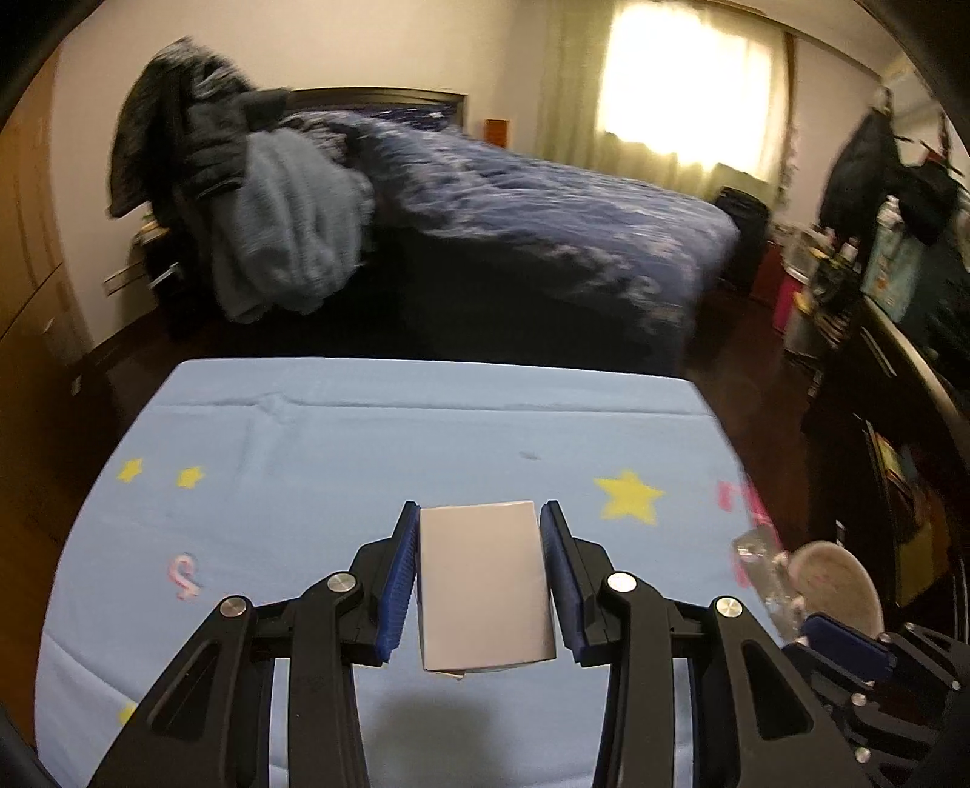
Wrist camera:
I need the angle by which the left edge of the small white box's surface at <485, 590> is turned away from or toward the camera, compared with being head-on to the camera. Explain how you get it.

Normal (right, down, forward): [0.06, -0.66, -0.75]
Result: 4 degrees toward

